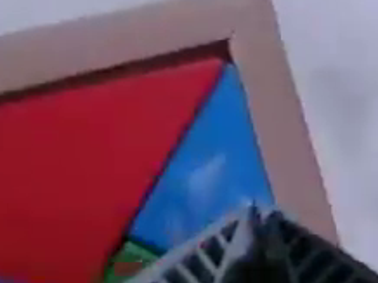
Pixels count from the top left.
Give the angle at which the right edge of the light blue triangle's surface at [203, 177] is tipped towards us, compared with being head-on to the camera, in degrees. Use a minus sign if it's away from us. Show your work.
Normal (right, down, forward): [0.14, -0.14, -0.98]
Result: -9
